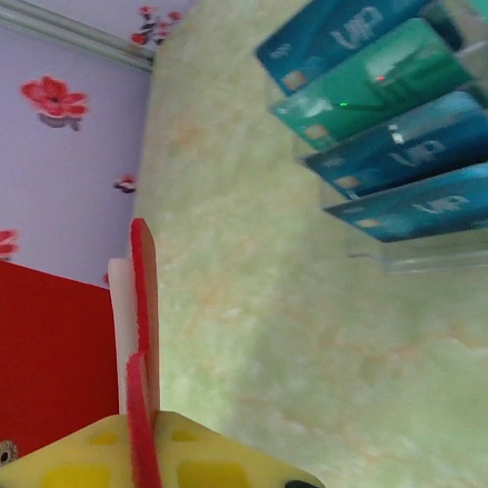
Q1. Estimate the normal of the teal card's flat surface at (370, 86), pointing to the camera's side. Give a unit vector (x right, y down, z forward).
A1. (-0.36, 0.83, -0.43)

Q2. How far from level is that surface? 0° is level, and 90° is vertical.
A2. 68 degrees.

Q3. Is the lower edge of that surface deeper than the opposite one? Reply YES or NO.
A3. YES

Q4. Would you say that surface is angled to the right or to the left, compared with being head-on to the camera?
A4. Left.

